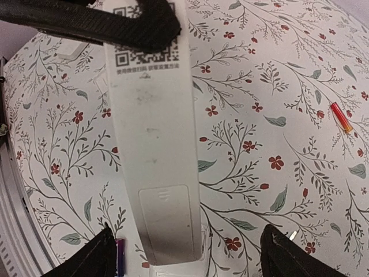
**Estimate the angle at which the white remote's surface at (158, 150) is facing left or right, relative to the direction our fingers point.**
7° right.

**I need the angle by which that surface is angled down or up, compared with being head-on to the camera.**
21° down.

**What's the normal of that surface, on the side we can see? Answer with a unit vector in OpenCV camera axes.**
[0.11, 0.31, -0.95]

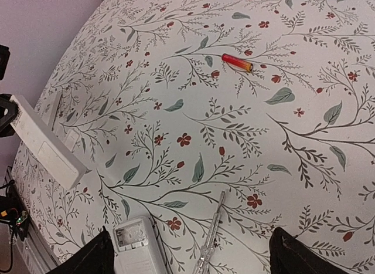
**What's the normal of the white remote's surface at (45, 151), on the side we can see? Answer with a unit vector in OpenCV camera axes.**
[-0.02, 0.11, -0.99]

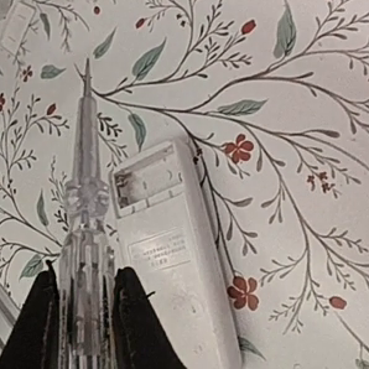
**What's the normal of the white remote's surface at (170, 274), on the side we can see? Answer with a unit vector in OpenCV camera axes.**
[-0.55, -0.06, -0.83]

